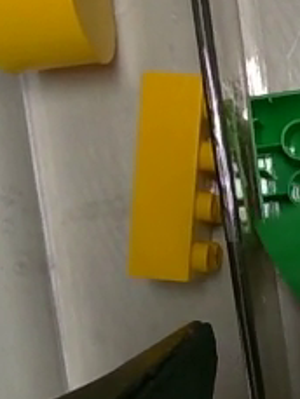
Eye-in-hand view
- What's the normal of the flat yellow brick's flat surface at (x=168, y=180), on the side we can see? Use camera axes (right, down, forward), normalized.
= (-0.30, -0.06, -0.95)
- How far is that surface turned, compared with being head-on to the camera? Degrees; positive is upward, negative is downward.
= 5
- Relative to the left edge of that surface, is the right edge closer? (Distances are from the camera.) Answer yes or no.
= yes
